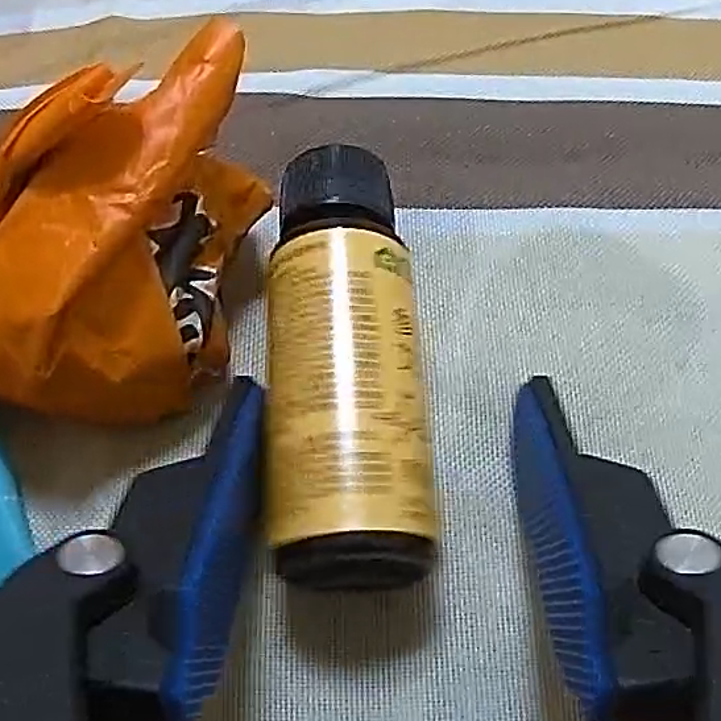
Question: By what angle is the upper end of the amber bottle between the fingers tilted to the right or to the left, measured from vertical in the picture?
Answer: Left by 4 degrees

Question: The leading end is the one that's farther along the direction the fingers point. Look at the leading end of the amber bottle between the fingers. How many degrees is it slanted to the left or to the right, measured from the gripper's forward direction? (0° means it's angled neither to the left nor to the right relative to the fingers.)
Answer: Left by 6 degrees

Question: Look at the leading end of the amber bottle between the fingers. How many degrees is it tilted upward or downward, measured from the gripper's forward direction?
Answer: Up by 33 degrees

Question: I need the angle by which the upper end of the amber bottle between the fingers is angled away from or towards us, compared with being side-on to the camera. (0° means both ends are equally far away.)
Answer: Away by 33 degrees

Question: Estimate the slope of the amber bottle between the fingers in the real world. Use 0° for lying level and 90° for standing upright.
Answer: 3 degrees

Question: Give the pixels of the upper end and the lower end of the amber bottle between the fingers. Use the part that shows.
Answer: (330,144) and (357,591)

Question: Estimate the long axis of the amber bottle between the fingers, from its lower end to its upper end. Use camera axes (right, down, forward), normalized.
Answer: (-0.06, -0.86, 0.51)

